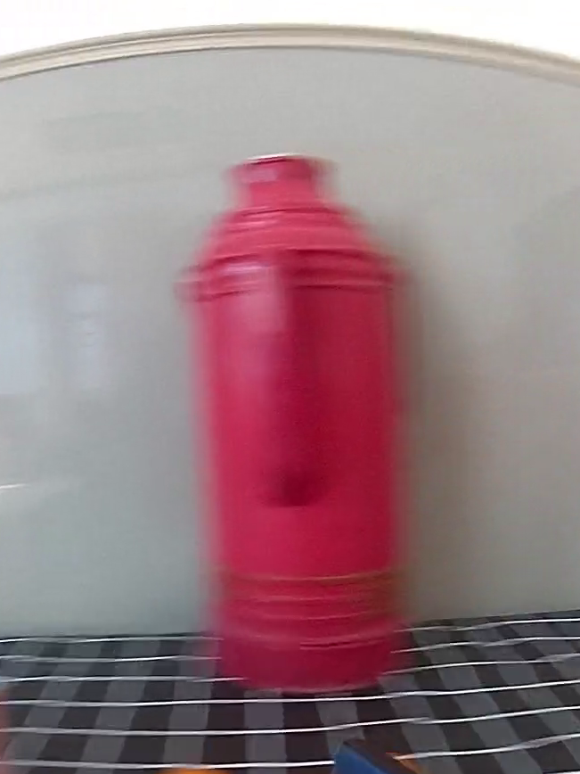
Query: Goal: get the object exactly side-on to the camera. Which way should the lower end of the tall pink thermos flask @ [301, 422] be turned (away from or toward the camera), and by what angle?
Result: turn it 4° toward the camera
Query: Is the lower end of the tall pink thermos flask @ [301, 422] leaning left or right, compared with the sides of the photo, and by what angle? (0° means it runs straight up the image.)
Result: 2° right
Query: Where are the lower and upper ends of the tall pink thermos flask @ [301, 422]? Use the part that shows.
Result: [303, 693] and [280, 155]
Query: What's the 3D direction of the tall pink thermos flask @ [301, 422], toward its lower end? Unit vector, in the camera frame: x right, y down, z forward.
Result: [0.04, 1.00, 0.01]
